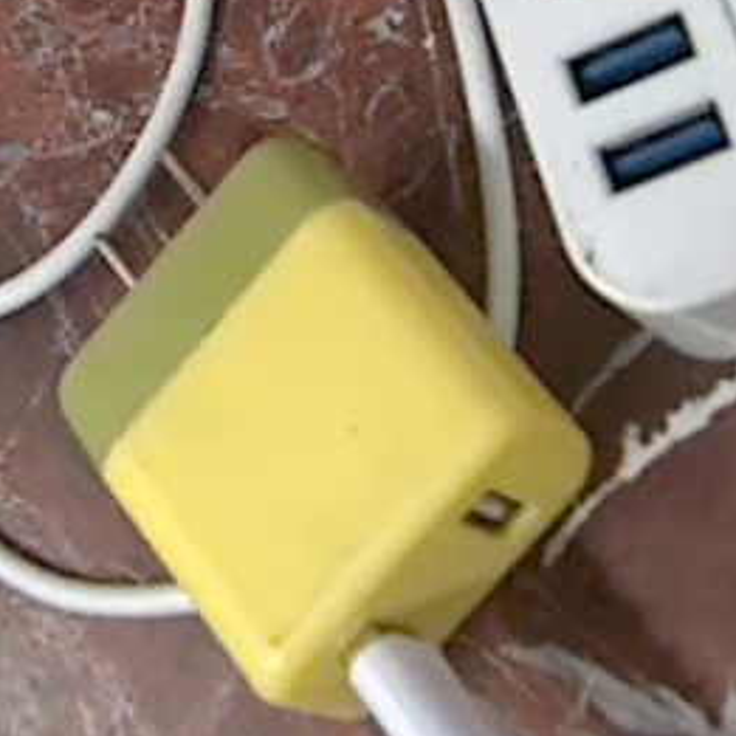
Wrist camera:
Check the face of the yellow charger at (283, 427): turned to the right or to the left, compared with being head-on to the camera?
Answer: left
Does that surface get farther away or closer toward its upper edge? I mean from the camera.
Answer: farther away
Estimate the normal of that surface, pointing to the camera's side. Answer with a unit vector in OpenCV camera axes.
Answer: (-0.40, -0.16, -0.90)
